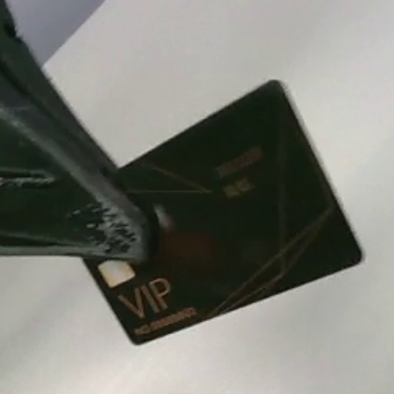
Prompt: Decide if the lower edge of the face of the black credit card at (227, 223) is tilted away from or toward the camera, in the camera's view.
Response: away

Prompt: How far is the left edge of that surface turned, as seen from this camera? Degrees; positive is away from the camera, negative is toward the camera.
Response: 21

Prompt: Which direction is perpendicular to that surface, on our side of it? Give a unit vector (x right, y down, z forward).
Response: [-0.37, 0.28, -0.89]

